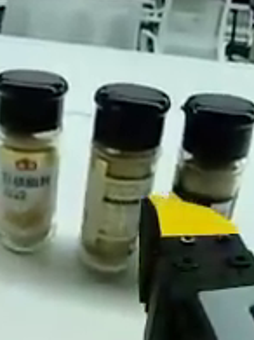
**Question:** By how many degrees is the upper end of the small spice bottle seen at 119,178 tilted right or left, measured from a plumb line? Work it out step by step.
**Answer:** Ends: upper 134,84; lower 100,271
Axis, lower to upper (right, down, forward): [0.15, -0.89, -0.43]
Up: [0.13, -0.88, -0.46]
Result: Right by 1°

